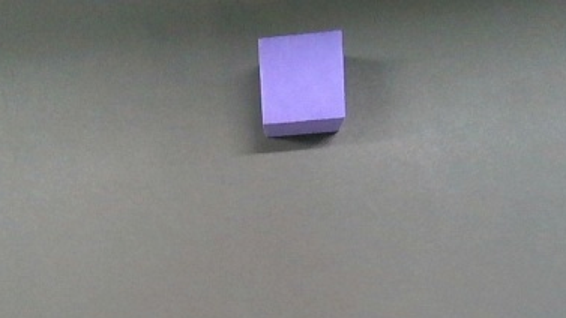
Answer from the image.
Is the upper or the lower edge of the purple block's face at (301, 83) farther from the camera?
Upper
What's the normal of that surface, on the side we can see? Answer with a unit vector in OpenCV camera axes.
[-0.02, -0.12, -0.99]
